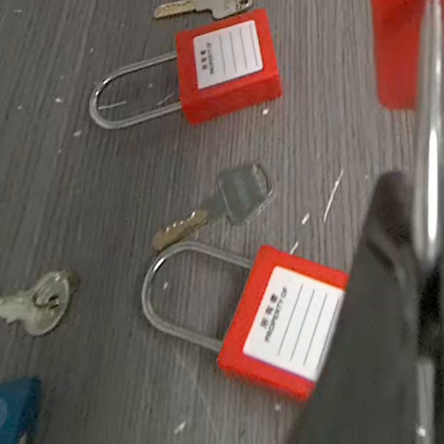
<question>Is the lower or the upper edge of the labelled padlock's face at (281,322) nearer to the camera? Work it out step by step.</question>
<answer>Normal (right, down, forward): (-0.23, -0.34, -0.91)
Result: the lower edge</answer>
